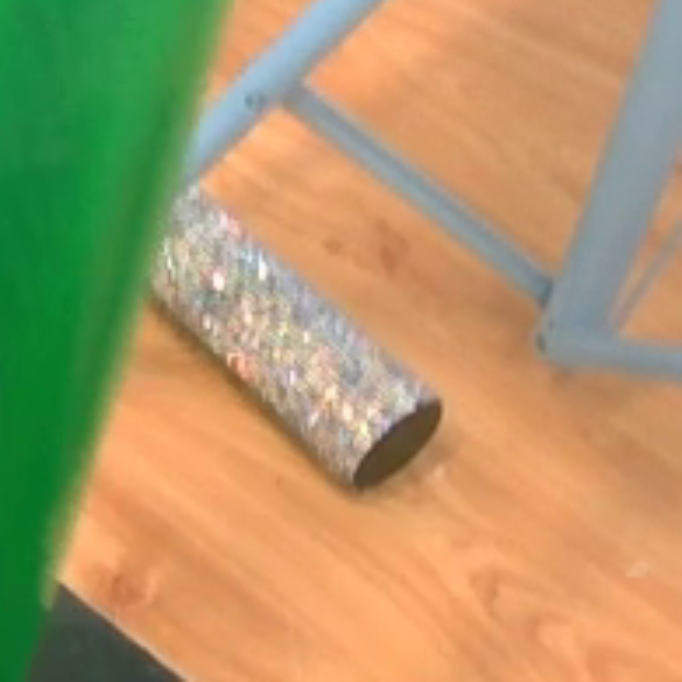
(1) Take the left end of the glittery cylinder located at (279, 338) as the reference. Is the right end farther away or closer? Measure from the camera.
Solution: closer
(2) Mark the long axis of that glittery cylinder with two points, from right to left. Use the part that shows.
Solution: (406, 463) and (158, 219)
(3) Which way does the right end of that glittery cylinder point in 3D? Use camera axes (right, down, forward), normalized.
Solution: [0.66, 0.65, -0.38]
